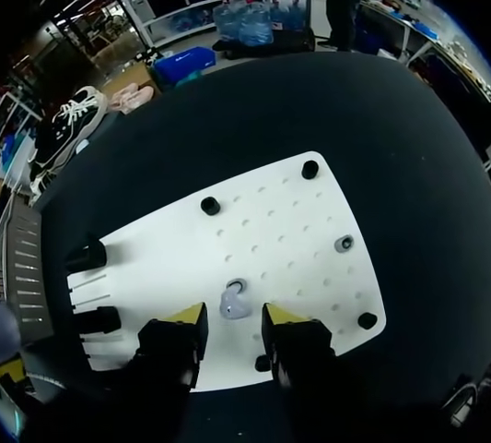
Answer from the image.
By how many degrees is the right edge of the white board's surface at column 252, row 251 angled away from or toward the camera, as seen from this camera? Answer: Toward the camera by 5 deg
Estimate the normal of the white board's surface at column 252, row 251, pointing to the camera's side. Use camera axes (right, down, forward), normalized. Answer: (-0.12, -0.26, -0.96)
